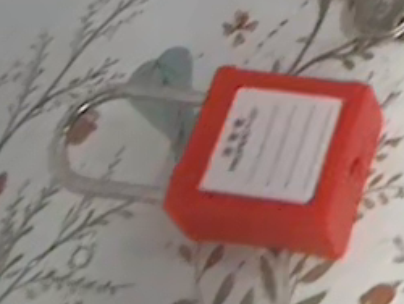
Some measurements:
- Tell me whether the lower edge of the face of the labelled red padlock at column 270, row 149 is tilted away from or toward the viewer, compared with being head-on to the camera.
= toward
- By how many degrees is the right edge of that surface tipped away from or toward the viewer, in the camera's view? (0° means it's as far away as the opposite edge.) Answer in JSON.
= {"direction": "toward", "degrees": 17}
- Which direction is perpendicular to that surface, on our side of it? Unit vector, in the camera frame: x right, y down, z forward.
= x=-0.31, y=-0.43, z=-0.85
